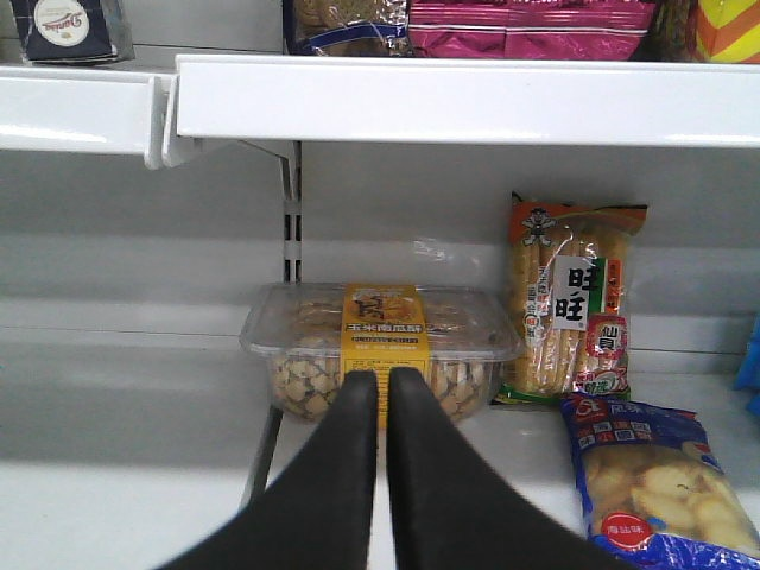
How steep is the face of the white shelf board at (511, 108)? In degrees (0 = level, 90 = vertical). 81 deg
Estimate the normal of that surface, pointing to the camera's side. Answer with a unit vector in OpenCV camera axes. [0.00, 0.22, -0.98]
